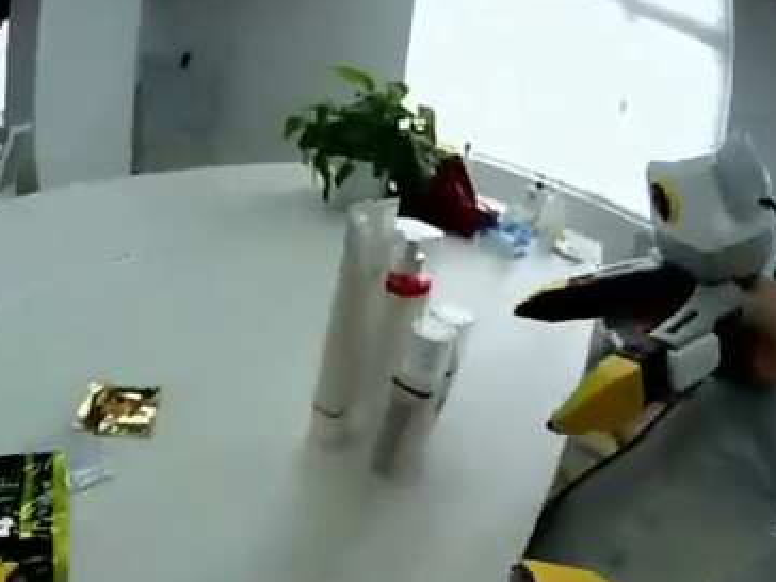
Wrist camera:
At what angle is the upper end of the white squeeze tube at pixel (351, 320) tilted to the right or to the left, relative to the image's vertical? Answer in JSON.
{"direction": "right", "degrees": 12}
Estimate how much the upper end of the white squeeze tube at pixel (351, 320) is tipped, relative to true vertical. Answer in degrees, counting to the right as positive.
0
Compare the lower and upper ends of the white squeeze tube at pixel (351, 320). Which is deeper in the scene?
the lower end
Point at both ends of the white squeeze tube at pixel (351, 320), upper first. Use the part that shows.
(377, 195) and (322, 445)
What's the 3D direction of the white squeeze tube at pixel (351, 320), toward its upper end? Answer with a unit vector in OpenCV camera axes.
x=0.23, y=-0.91, z=-0.34
